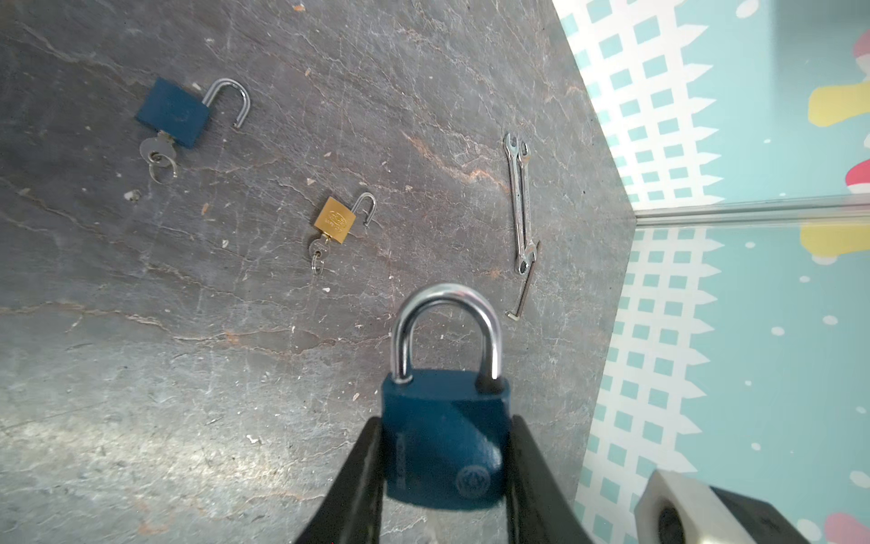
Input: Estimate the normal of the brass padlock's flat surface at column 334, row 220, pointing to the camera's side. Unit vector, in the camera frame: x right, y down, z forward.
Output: x=0.60, y=0.07, z=-0.80
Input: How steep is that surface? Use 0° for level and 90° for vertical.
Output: 4°
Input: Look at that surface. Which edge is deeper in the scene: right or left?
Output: Right
